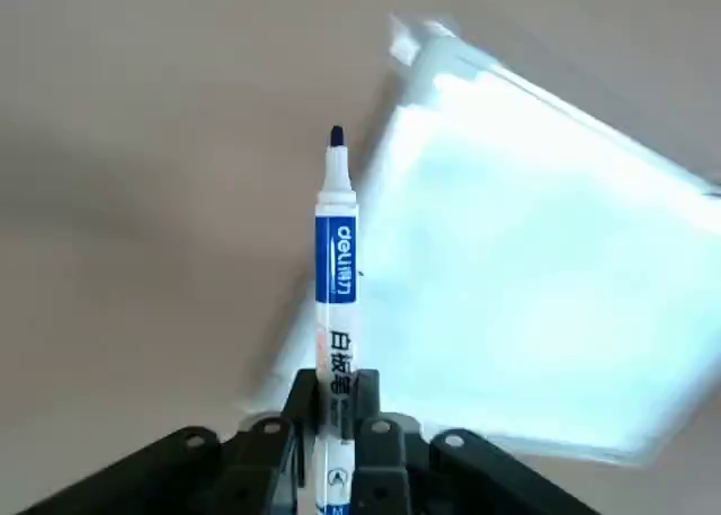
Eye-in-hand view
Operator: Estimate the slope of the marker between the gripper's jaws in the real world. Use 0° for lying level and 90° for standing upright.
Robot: 25 degrees
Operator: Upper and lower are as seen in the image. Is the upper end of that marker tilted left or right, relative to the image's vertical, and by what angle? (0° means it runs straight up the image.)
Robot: 0 degrees
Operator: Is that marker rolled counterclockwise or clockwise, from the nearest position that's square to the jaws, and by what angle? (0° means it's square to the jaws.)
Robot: 1 degree clockwise
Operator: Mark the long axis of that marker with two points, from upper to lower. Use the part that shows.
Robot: (338, 126) and (335, 514)
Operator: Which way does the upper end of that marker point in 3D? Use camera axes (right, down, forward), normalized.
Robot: x=0.01, y=-1.00, z=-0.04
